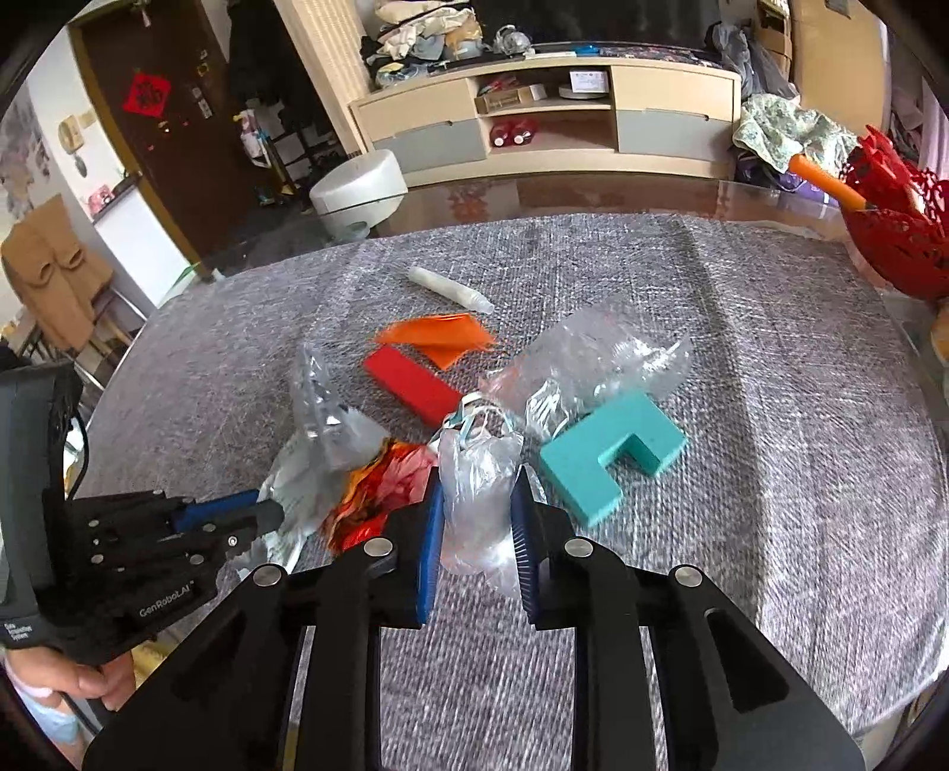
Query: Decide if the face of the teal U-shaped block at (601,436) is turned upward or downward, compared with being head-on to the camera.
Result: upward
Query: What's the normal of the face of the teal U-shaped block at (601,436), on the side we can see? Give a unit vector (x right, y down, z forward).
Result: x=-0.22, y=-0.56, z=-0.79
